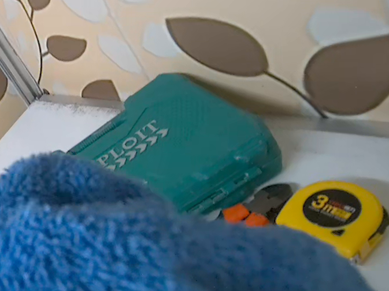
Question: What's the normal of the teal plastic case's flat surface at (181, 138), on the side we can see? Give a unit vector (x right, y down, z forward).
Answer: (-0.32, -0.69, -0.65)

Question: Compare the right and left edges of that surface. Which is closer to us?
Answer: Right.

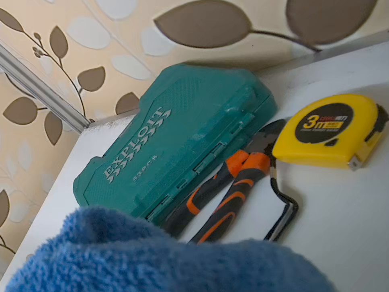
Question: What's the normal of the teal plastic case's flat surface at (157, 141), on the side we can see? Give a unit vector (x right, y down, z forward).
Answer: (-0.56, -0.59, -0.59)

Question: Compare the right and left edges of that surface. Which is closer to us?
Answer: Right.

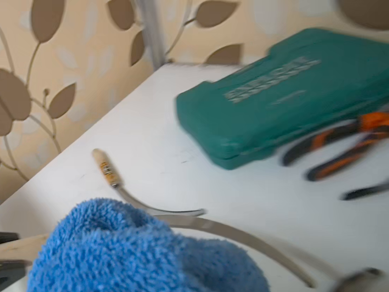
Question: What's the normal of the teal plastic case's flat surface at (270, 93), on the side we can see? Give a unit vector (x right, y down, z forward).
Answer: (-0.15, -0.76, -0.63)

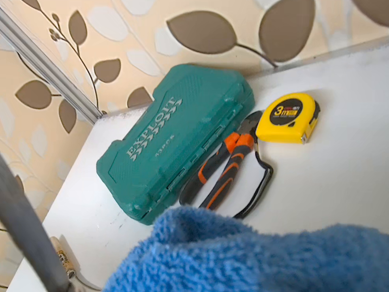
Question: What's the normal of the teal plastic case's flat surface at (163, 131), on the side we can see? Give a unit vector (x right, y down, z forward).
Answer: (-0.49, -0.62, -0.62)

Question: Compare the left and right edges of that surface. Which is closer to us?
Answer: Right.

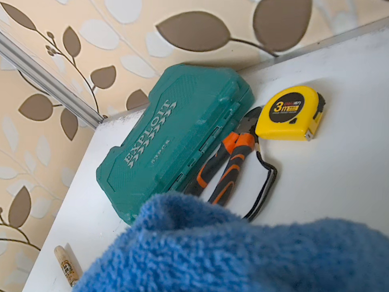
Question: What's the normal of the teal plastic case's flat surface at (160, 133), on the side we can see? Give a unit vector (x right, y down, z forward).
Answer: (-0.57, -0.55, -0.61)

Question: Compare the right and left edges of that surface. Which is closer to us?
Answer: Right.

